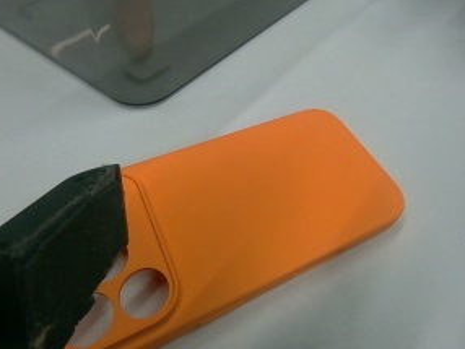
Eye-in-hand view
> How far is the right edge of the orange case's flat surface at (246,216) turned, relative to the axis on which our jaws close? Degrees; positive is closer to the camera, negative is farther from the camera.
-6
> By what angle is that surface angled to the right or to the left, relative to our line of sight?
right by 3 deg
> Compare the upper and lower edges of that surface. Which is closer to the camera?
lower
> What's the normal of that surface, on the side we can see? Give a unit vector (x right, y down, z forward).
x=0.02, y=-0.58, z=-0.81
